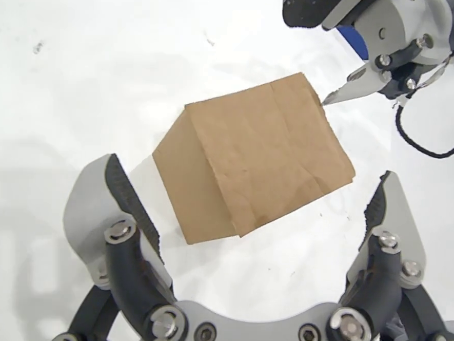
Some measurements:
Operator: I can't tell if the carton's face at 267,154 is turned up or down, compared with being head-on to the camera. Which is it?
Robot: up
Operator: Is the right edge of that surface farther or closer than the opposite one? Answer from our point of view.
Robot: farther
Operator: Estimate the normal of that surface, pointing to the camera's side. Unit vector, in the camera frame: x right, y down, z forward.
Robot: [0.16, -0.23, -0.96]
